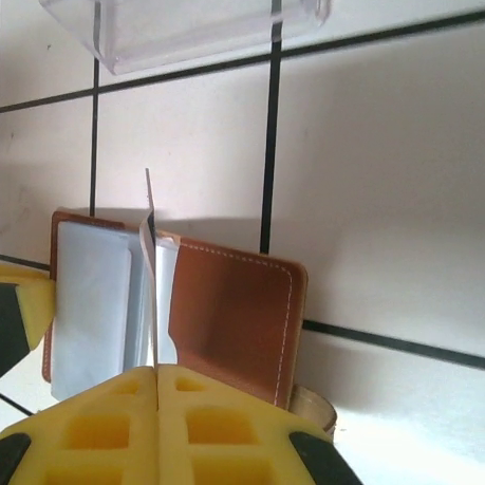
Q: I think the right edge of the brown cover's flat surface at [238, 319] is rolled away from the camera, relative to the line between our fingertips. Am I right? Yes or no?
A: No
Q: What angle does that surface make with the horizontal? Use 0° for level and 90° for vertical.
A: 3 degrees
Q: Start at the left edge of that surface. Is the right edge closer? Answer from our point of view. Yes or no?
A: Yes
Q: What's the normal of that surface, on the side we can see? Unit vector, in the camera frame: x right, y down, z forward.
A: (-0.48, 0.00, -0.88)
